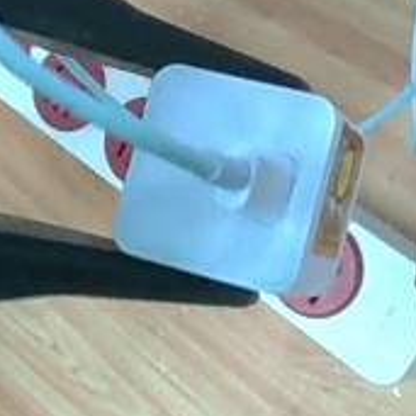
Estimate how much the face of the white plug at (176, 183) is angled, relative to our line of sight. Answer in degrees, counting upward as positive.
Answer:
6
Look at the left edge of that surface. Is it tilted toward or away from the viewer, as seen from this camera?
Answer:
away
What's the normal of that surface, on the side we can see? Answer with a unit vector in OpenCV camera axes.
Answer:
x=-0.31, y=-0.08, z=-0.95
